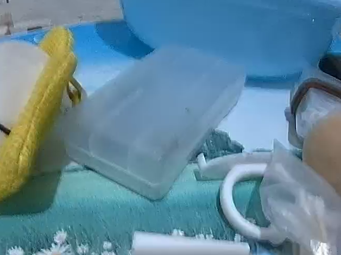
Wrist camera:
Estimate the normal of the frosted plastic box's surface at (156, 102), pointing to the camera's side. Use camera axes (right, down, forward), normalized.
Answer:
(0.13, -0.75, -0.64)
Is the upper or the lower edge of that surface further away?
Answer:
Upper
